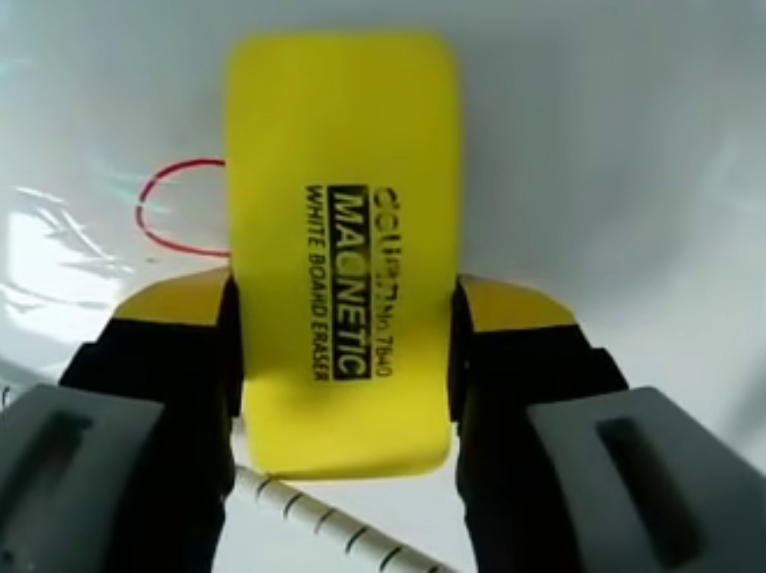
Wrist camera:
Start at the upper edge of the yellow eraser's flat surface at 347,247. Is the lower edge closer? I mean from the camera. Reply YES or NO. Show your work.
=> Normal (right, down, forward): x=0.09, y=0.32, z=-0.94
Result: NO
